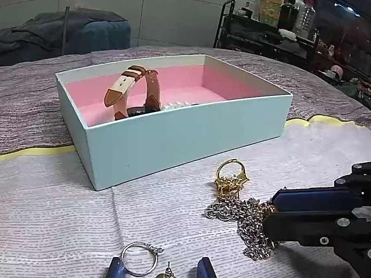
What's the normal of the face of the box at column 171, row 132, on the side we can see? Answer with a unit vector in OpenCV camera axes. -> [0.54, 0.46, -0.71]
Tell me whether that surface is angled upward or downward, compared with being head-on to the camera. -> downward
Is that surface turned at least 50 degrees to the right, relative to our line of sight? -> no
